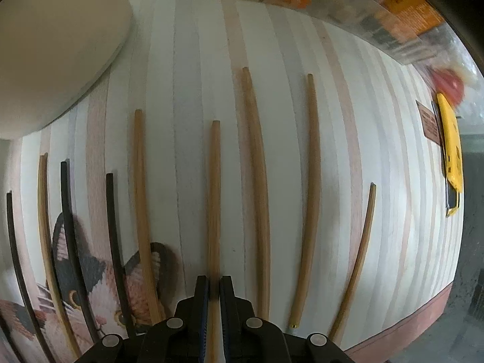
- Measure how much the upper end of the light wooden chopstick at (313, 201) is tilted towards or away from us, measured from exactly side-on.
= 3 degrees away
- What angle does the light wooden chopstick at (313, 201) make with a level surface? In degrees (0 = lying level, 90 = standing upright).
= 1 degree
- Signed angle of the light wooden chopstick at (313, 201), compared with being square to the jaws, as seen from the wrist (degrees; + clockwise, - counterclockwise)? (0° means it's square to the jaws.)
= 3
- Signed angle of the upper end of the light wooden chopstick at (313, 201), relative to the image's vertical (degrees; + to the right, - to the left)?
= 4
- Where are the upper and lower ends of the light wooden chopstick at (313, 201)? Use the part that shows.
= (308, 74) and (292, 328)
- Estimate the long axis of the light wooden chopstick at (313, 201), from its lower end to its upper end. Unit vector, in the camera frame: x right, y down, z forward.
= [0.06, -0.99, 0.10]
